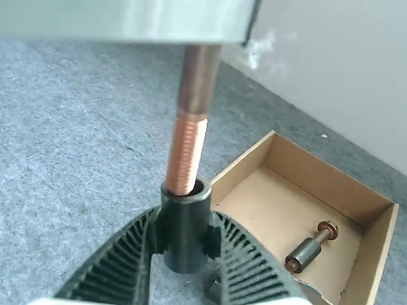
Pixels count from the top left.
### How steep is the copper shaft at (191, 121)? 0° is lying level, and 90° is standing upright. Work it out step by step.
Ends: lower (177, 195); upper (205, 42)
Axis, upper to lower (right, down, forward): [-0.19, 0.90, 0.39]
Up: [0.20, -0.74, -0.64]
Result: 73 degrees

